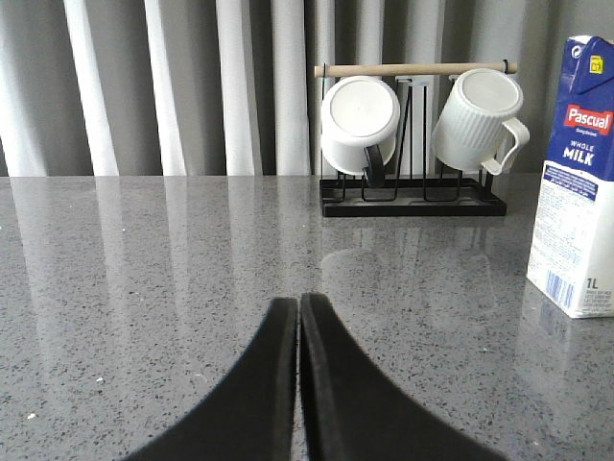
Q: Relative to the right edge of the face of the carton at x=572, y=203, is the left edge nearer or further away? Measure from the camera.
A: further away
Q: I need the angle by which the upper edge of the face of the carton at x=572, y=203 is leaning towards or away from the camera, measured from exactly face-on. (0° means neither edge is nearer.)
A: 0 degrees
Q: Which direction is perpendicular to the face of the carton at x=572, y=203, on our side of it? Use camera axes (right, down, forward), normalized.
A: (-0.99, 0.01, -0.11)
